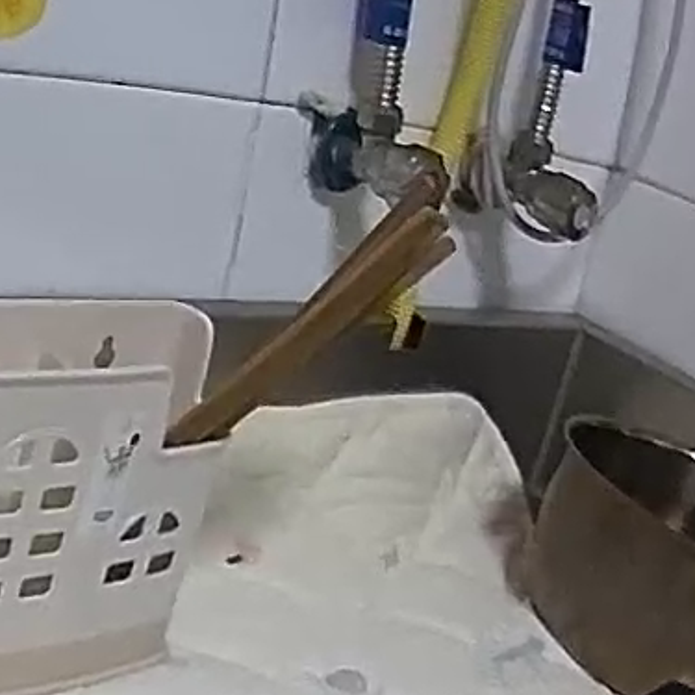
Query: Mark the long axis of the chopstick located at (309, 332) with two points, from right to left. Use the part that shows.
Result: (444, 210) and (170, 452)
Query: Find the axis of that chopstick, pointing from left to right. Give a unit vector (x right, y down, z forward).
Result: [0.75, -0.62, -0.22]
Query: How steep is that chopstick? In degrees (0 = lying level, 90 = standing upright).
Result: 57 degrees
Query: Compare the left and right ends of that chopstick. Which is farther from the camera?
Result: the left end
